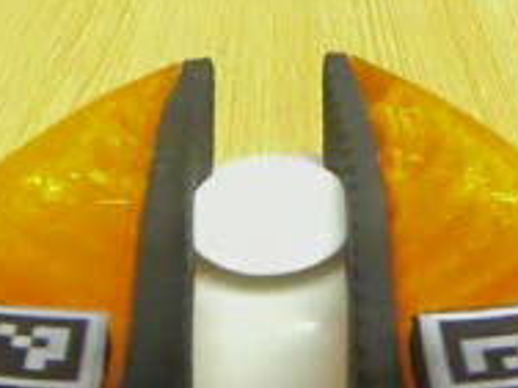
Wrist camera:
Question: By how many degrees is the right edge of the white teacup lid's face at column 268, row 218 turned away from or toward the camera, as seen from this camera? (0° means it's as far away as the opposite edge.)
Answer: toward by 1°

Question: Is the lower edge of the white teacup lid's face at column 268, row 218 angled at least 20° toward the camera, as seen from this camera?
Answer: yes

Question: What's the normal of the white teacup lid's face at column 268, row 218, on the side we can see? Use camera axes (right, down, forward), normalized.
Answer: (-0.02, -0.66, -0.75)

